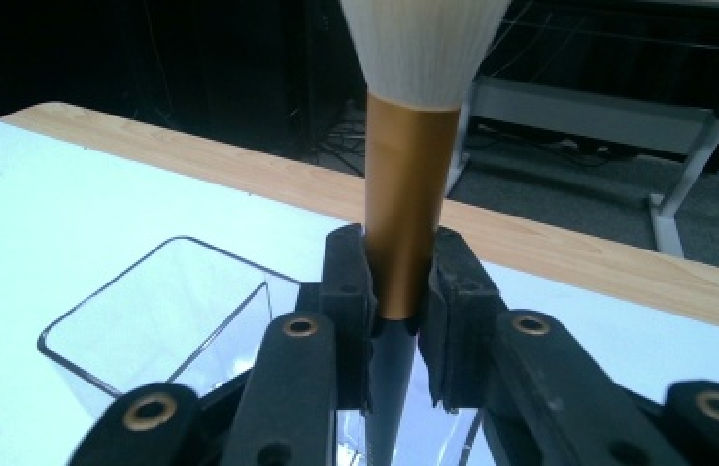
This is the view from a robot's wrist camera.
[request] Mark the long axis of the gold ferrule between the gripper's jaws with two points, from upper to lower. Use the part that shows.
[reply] x=417, y=97 and x=391, y=319
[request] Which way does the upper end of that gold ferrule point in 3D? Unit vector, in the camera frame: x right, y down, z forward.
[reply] (0.04, -0.82, -0.57)
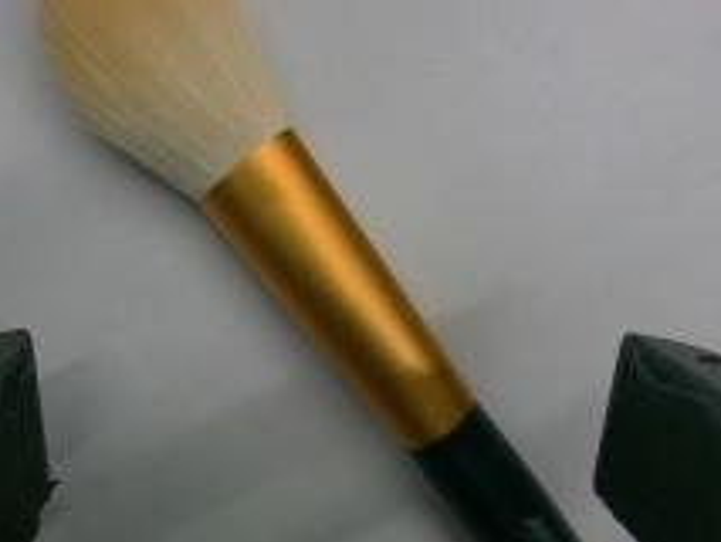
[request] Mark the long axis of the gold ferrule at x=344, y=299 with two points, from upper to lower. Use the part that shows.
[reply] x=239, y=162 and x=447, y=433
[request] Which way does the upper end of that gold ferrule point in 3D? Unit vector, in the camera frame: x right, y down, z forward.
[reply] (-0.61, -0.79, -0.09)
